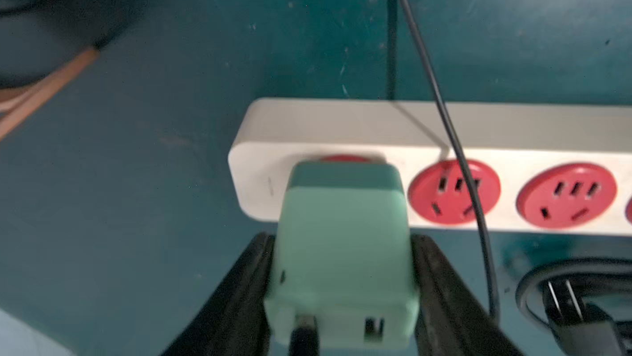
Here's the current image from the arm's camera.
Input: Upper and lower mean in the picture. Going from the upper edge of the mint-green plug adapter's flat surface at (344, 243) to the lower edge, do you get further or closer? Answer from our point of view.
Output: Closer.
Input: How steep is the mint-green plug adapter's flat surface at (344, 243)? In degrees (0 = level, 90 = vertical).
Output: 89°.
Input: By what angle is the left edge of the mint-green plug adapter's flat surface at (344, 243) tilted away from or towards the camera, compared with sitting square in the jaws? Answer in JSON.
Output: {"direction": "towards", "degrees": 1}
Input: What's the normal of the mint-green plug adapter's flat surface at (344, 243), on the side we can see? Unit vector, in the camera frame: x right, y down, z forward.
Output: (-0.05, -0.59, -0.81)
